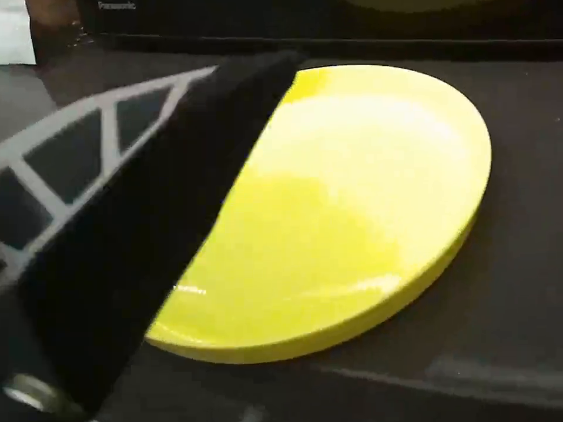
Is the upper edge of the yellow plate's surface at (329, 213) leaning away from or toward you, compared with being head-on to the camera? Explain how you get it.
Normal (right, down, forward): x=-0.28, y=-0.74, z=-0.61
Result: Away

